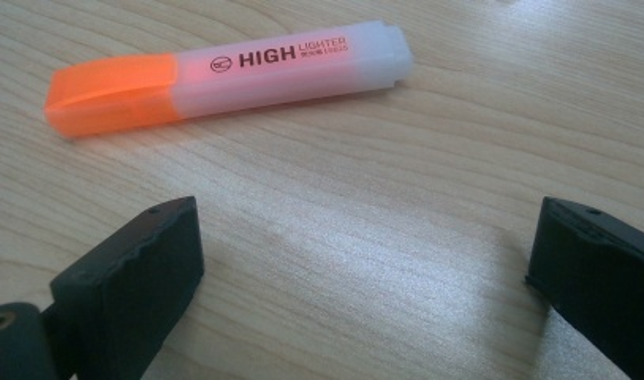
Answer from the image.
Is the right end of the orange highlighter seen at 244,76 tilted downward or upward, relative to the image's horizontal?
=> up
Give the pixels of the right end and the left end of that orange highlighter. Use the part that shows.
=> 411,49 and 42,109
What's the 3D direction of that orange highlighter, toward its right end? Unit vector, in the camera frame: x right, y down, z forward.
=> [0.98, -0.19, 0.04]
